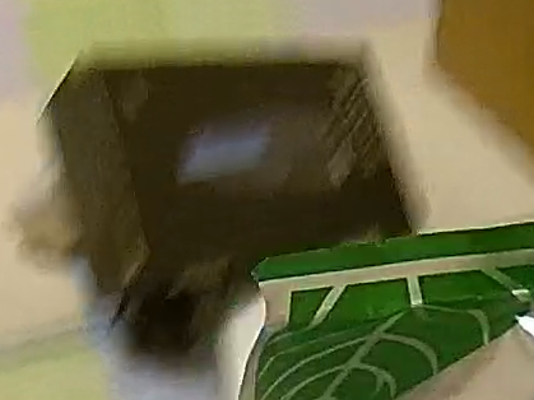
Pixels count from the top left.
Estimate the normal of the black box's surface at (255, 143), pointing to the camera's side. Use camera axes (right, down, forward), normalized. (0.51, -0.42, -0.75)
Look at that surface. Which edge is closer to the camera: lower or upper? the lower edge
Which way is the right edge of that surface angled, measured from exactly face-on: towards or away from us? away from us
